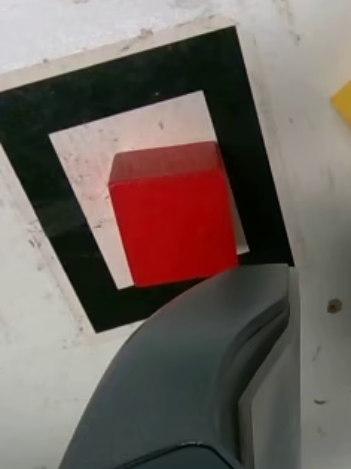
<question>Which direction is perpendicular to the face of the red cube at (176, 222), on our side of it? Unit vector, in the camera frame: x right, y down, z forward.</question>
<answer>(0.02, 0.38, -0.92)</answer>
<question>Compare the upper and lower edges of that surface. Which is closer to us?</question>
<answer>The upper edge</answer>
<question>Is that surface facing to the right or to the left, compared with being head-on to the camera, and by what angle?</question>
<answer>1 degree to the right</answer>
